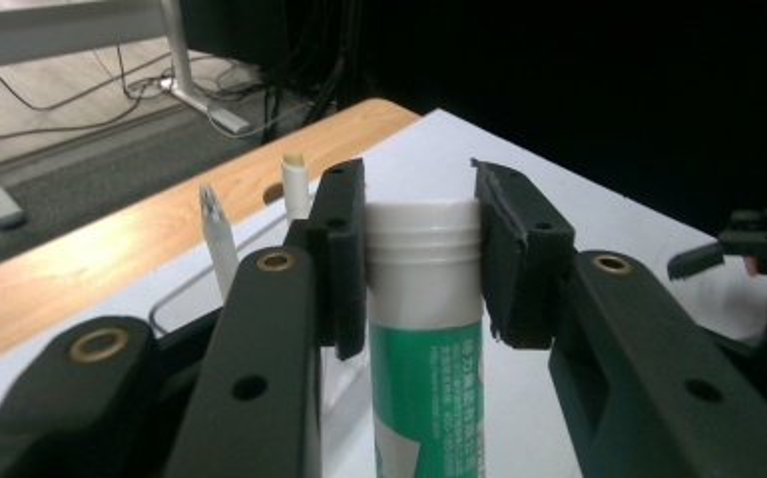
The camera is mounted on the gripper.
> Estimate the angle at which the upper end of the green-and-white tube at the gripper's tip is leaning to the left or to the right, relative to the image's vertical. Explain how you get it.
Ends: upper <420, 200>; lower <434, 477>
Result: left by 3 degrees
